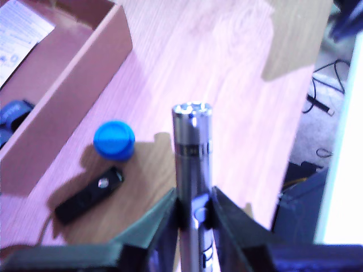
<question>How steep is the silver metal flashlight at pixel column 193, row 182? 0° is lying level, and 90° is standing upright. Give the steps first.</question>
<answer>Ends: upper column 190, row 102; lower column 196, row 271
Axis, lower to upper (right, down, forward): [-0.05, -0.93, -0.36]
Up: [0.00, -0.32, -0.95]
Result: 40°</answer>
